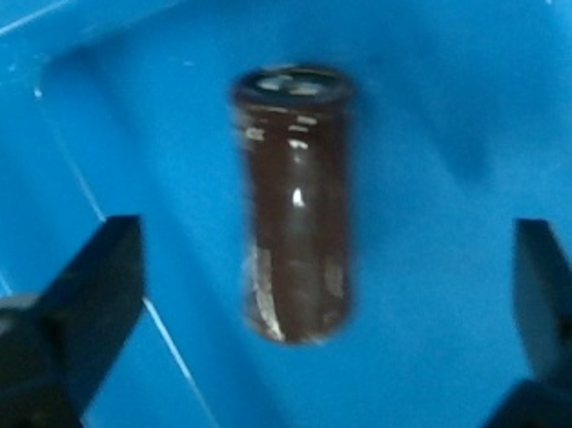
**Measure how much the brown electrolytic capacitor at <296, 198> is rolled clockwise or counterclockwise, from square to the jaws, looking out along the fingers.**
2 degrees counterclockwise

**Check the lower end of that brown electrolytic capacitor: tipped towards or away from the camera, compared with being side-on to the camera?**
Away

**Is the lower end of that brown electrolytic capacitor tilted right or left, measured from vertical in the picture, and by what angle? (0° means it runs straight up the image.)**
4 degrees right

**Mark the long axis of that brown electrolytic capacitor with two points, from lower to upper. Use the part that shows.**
<307, 342> and <285, 66>

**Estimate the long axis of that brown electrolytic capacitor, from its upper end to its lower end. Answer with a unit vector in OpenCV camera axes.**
(0.09, 0.87, 0.49)

